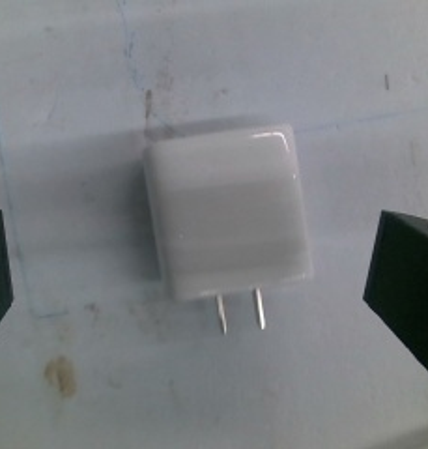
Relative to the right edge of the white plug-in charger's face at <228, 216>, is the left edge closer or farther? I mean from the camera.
Closer
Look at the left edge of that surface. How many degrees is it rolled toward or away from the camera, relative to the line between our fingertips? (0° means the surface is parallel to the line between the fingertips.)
Toward by 2 degrees
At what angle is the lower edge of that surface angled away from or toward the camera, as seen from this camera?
Away by 2 degrees
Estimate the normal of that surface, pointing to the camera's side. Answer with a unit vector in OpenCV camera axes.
(0.19, 0.05, -0.98)
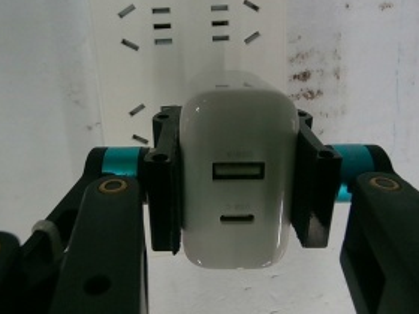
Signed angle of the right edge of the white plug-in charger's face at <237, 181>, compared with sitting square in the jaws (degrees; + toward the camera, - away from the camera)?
-1
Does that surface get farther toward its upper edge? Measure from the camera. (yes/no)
No
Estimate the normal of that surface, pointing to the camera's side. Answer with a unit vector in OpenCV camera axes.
(0.06, 0.30, -0.95)
